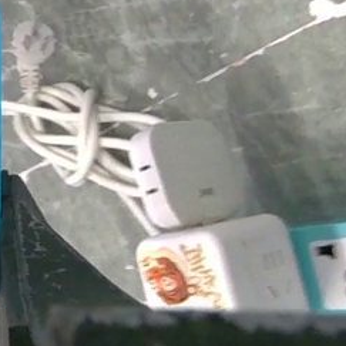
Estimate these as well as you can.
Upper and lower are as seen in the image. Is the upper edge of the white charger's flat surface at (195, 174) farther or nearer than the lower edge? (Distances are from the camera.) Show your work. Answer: Normal (right, down, forward): x=0.72, y=-0.28, z=-0.64
Result: Farther.
